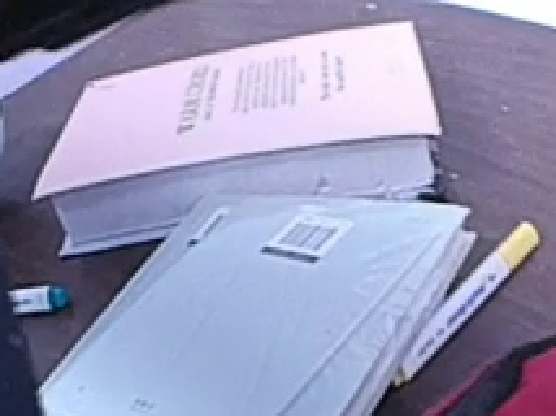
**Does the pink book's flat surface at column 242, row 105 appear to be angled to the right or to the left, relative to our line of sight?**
left

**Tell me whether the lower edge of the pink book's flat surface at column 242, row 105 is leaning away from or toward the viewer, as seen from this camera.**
toward

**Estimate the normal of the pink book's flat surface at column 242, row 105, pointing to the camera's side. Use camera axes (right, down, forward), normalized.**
x=-0.20, y=-0.82, z=-0.53

